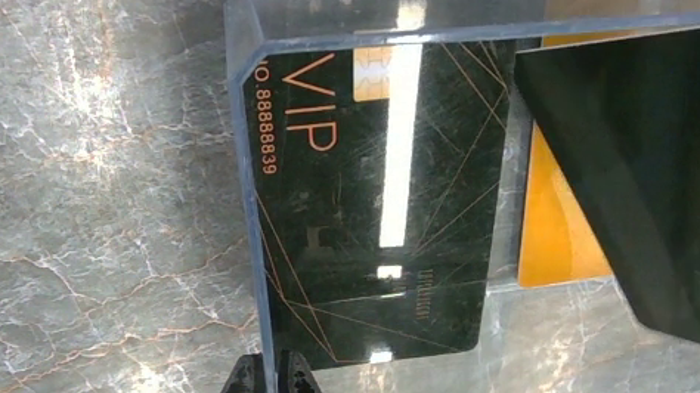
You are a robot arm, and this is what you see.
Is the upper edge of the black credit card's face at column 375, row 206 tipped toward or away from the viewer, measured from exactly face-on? toward
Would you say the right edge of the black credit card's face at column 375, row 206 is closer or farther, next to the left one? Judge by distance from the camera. farther
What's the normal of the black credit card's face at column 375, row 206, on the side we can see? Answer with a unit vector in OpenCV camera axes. (0.18, 0.45, -0.88)
